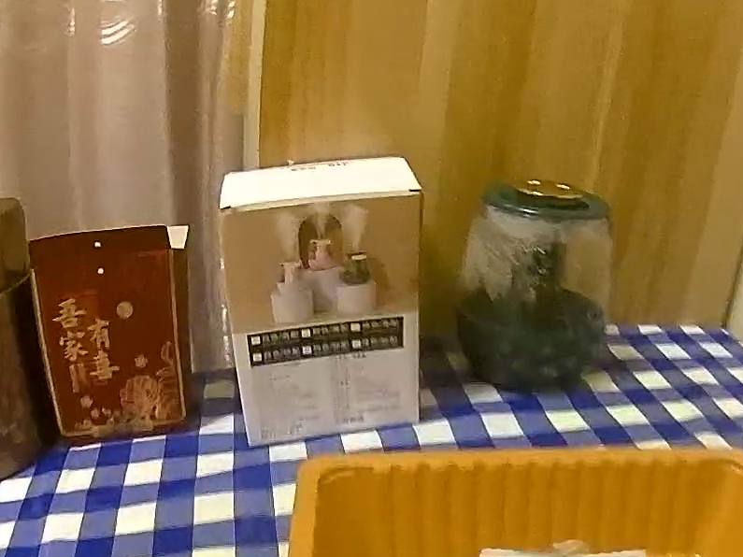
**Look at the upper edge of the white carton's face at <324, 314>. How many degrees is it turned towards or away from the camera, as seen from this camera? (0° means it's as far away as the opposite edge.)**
towards the camera by 22 deg

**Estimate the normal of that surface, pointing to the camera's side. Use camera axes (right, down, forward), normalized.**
x=0.13, y=0.33, z=-0.94

